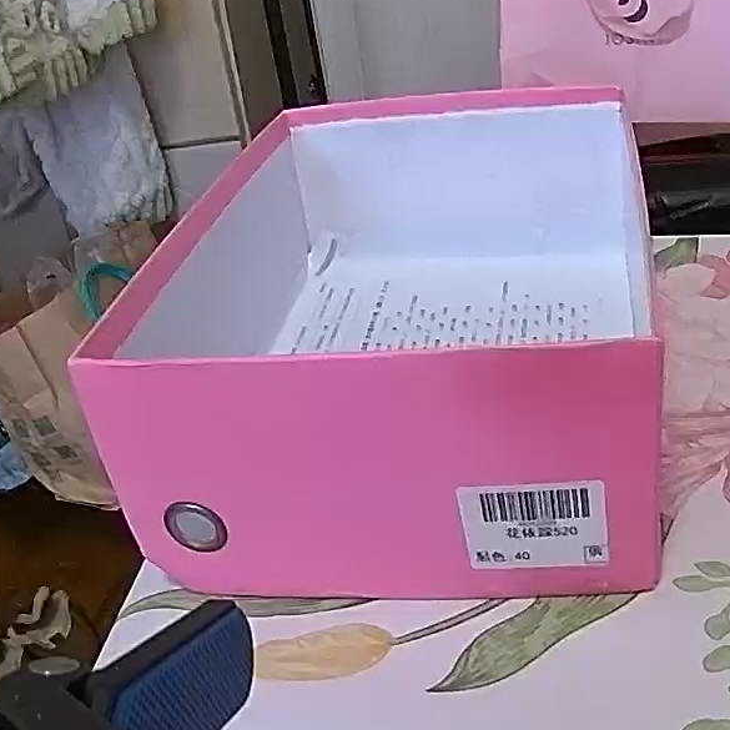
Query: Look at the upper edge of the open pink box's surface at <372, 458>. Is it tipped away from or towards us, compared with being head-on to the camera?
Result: Towards.
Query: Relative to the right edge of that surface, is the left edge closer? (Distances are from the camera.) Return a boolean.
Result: False
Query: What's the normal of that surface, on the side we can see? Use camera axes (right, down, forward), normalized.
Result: [-0.20, 0.55, -0.81]
